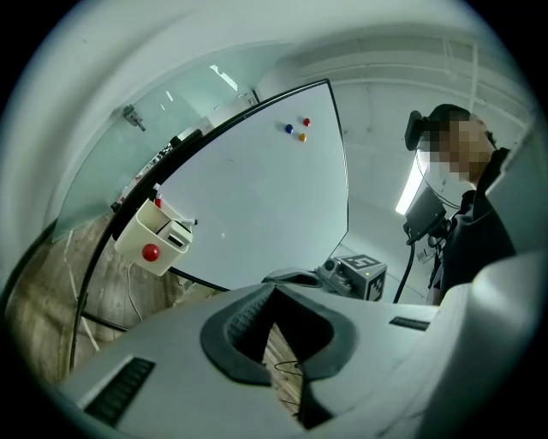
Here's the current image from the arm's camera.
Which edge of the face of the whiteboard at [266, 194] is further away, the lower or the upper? lower
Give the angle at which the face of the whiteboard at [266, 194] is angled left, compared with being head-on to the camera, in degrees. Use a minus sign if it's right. -35
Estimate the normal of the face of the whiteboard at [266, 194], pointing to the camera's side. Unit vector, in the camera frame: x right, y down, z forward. (0.60, 0.38, -0.70)
